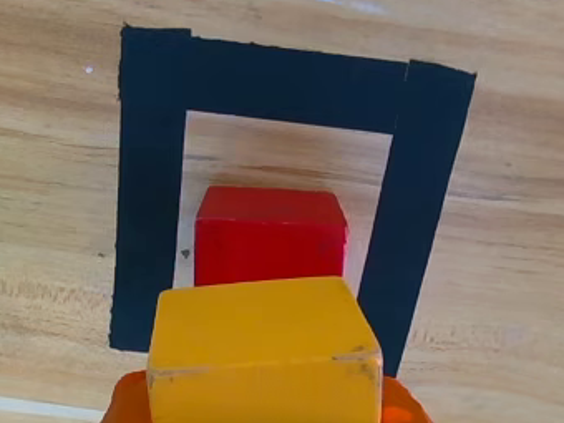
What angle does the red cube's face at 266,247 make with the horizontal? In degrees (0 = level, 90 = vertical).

0 deg.

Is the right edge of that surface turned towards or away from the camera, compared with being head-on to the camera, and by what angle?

Towards by 1 deg.

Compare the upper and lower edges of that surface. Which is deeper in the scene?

Lower.

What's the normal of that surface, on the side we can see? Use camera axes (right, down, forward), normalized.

[0.01, 0.24, -0.97]

